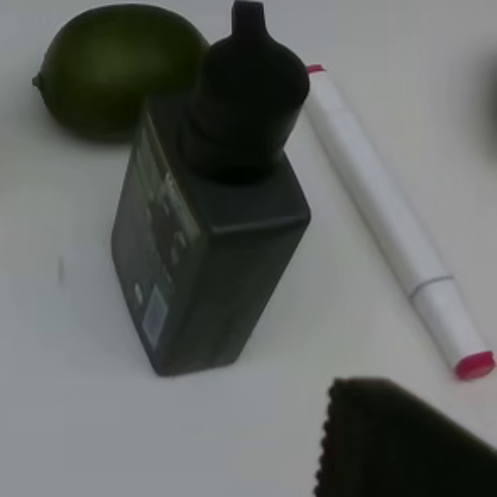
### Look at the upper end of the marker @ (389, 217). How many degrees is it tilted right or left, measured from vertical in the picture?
29° left.

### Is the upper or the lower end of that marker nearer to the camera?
The lower end.

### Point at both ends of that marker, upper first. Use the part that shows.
(306, 69) and (479, 376)

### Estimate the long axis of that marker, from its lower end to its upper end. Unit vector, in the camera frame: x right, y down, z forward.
x=-0.35, y=-0.83, z=0.43

